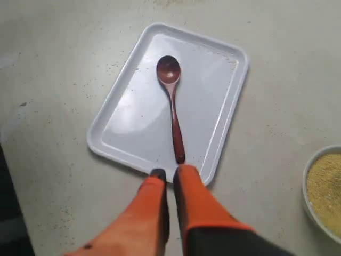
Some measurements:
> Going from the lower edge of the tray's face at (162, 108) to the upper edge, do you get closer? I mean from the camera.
Nope.
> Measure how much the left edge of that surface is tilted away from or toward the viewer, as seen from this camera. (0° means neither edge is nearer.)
0 degrees.
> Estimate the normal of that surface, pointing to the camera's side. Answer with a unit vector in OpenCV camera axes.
(0.02, -0.41, -0.91)
